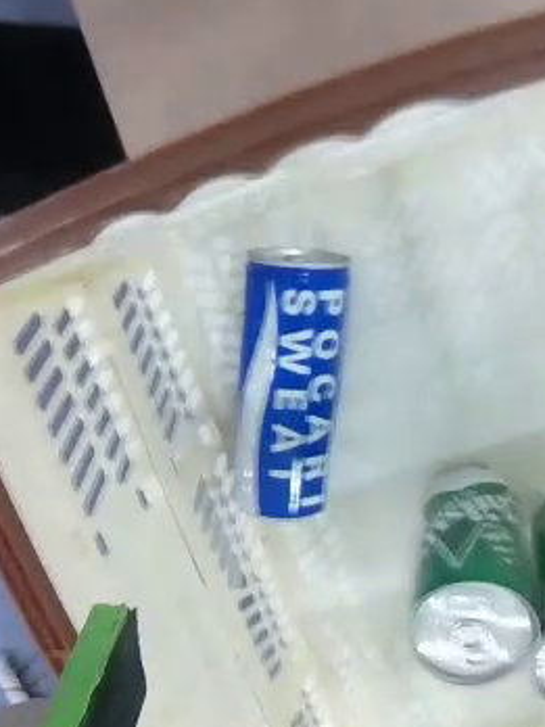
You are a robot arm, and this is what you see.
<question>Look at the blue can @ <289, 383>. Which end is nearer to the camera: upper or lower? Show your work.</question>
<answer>Ends: upper <301, 249>; lower <276, 517>
Axis, lower to upper (right, down, forward): x=0.08, y=-0.96, z=-0.25
Result: Upper.</answer>
